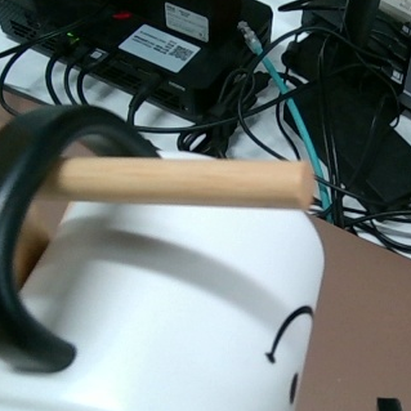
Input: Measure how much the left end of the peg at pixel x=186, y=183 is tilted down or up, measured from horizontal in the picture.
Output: Up by 2 degrees.
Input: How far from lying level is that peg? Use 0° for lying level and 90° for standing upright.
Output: 22 degrees.
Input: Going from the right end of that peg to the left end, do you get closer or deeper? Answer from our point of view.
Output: Deeper.
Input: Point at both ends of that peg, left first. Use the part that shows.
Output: x=38, y=178 and x=315, y=188
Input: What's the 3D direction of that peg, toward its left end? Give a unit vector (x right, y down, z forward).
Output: [-0.86, -0.03, 0.50]
